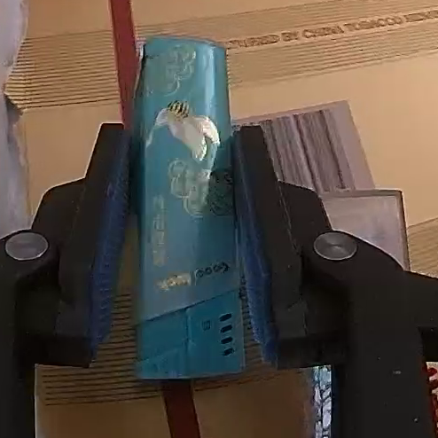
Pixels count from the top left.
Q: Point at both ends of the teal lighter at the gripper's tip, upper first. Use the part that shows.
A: (178, 36) and (192, 378)
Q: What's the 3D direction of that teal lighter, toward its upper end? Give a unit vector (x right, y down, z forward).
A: x=-0.07, y=-0.97, z=0.23
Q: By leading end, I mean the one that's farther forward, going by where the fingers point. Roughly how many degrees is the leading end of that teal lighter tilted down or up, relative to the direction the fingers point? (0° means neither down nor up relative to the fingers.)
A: 38 degrees up
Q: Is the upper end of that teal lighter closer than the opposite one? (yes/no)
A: no
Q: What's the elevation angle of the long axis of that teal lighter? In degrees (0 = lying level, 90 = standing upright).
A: 4 degrees
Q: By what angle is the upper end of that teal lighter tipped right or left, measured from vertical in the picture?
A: 2 degrees left
